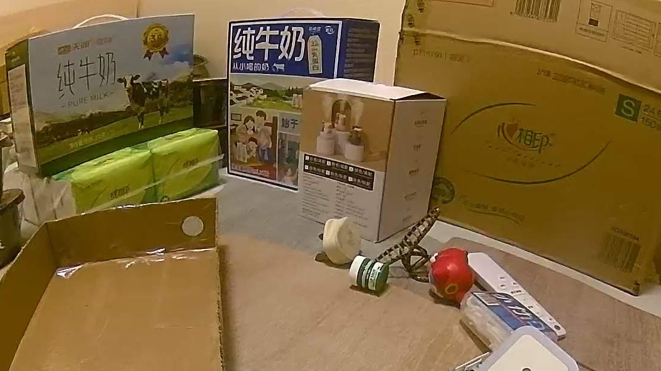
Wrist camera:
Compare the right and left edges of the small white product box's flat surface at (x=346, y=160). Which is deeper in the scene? the left edge
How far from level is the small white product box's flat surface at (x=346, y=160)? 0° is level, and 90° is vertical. 90 degrees
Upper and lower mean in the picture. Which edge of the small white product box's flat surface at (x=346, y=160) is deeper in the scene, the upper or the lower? the lower edge
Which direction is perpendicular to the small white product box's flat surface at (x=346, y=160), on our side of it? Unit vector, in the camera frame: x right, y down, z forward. [-0.61, 0.22, -0.76]
